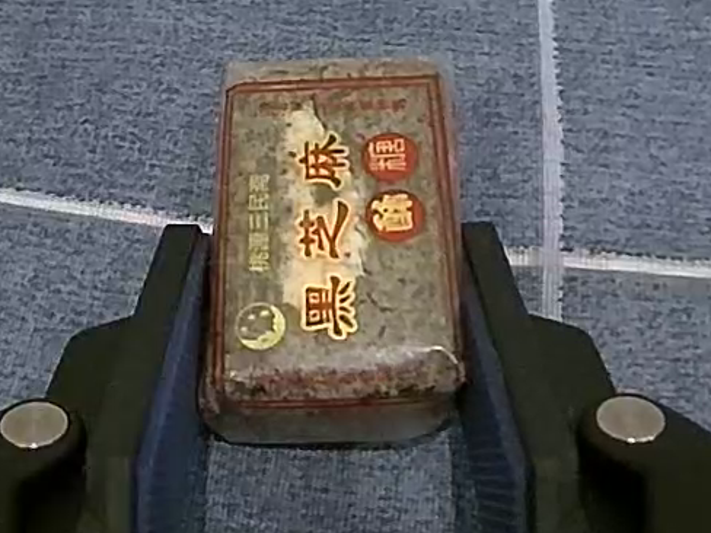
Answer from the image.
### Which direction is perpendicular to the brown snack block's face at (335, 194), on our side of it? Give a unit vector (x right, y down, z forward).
(-0.04, -0.36, -0.93)

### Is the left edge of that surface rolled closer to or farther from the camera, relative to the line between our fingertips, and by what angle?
Farther by 4°.

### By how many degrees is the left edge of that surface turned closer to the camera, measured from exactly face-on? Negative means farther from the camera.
-4

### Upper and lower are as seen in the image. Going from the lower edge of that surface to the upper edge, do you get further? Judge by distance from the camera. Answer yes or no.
Yes.

